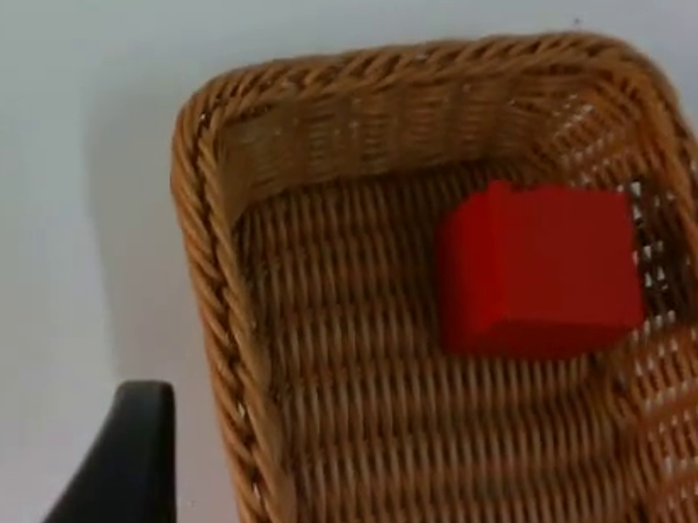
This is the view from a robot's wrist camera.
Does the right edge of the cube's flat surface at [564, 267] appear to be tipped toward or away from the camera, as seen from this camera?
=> away
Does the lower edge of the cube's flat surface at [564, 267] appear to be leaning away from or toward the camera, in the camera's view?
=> toward
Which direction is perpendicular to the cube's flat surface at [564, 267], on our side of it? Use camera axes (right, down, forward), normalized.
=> [0.29, -0.28, -0.92]
